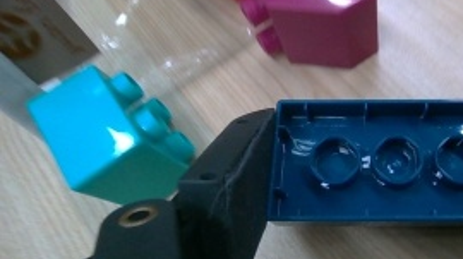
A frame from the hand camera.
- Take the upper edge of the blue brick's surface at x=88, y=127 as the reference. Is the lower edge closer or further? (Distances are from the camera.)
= closer
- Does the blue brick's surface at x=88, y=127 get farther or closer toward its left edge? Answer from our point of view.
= farther
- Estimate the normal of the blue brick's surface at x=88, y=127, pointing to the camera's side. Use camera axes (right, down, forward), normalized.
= [-0.32, -0.38, -0.87]
